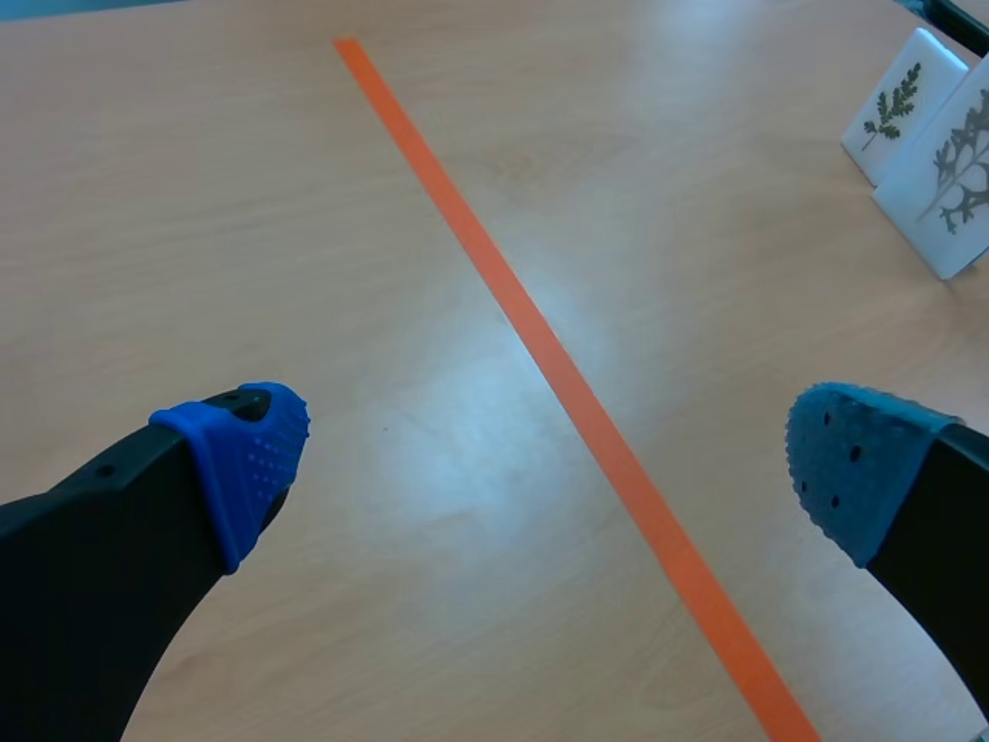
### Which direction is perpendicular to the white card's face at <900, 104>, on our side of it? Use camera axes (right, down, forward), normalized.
[-0.94, 0.05, -0.34]

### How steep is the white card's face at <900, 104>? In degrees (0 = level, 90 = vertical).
80 deg

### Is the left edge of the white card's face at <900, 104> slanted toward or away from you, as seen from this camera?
away

